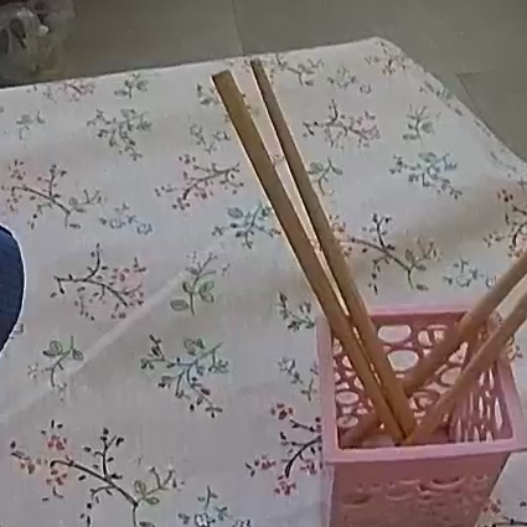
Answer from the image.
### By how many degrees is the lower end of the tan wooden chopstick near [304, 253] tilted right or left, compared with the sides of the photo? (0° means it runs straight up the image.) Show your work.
Ends: lower [395, 431]; upper [219, 71]
Result: 26 degrees right

